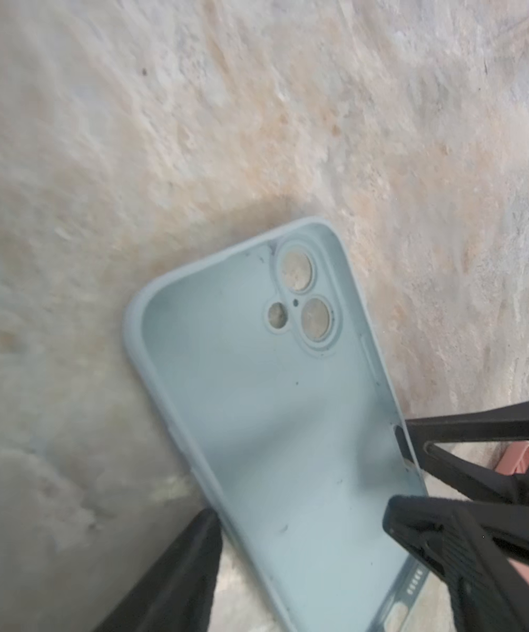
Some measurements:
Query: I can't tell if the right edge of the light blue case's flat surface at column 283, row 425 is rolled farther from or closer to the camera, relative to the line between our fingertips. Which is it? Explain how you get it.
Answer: Normal (right, down, forward): x=0.54, y=-0.06, z=-0.84
Line between the fingertips: x=0.98, y=-0.01, z=-0.18
Result: farther
